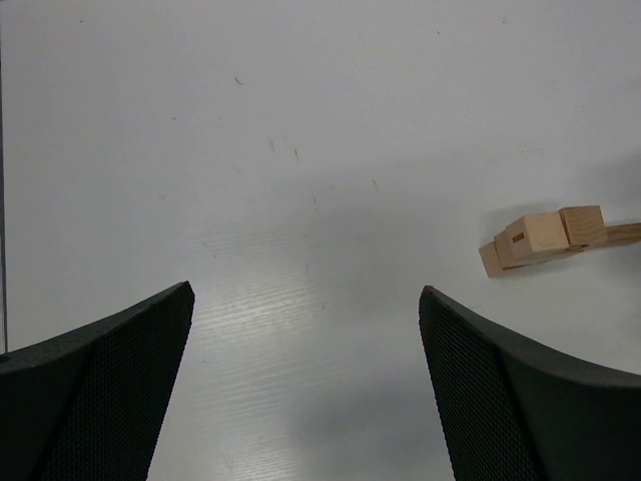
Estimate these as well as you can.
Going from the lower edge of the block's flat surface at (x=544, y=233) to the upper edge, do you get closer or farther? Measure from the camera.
Farther.
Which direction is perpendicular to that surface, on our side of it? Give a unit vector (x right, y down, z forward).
(0.03, -0.27, -0.96)
